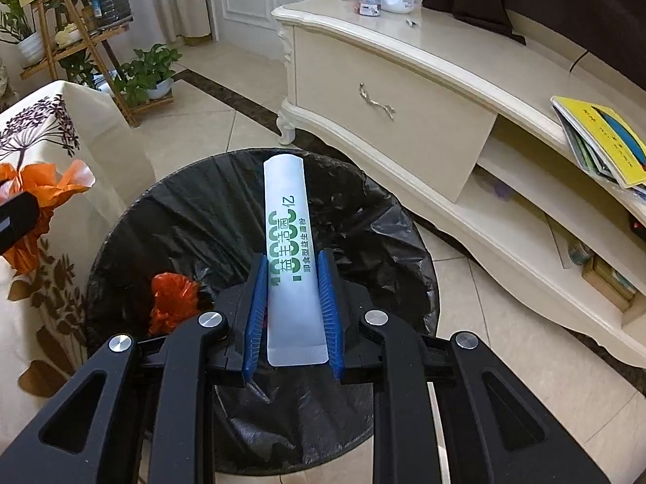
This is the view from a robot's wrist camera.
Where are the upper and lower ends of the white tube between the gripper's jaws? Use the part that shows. <280, 154> and <301, 365>
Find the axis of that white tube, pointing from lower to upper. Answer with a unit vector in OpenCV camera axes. [-0.14, -0.91, 0.39]
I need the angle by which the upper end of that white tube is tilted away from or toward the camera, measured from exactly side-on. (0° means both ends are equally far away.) Away by 23°
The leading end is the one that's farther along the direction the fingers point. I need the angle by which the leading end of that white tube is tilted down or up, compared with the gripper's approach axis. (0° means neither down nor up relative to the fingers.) Up by 41°
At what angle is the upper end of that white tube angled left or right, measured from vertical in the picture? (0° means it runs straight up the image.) Left by 6°
